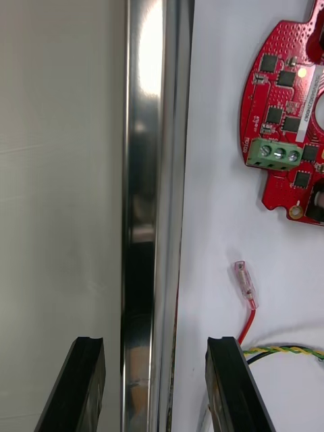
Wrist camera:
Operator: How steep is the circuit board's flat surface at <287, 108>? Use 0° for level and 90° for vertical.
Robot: 3 degrees
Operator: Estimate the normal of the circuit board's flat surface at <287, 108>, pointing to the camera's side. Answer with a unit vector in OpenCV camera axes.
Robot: [0.01, 0.24, -0.97]
